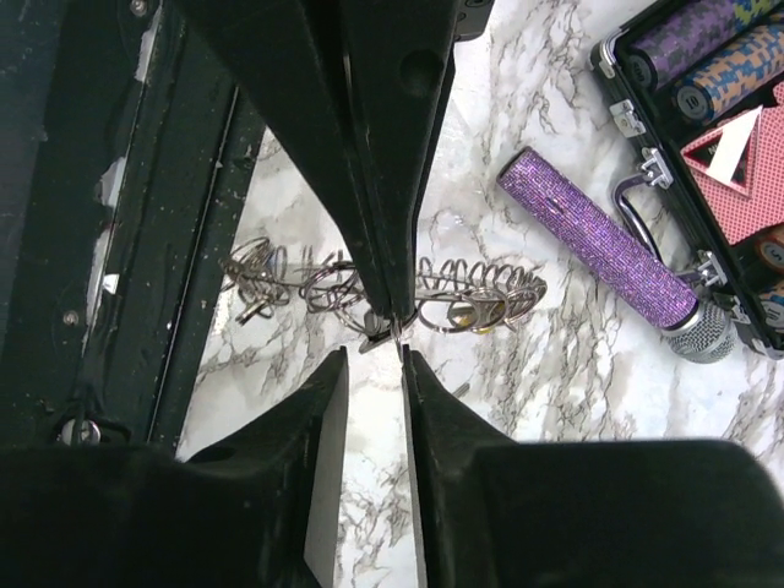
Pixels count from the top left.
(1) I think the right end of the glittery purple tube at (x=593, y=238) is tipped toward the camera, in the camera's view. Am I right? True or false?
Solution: False.
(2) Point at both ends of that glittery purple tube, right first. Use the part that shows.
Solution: (x=683, y=320) and (x=510, y=162)
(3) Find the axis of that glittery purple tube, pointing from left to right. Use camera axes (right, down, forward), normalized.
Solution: [0.77, 0.63, 0.13]
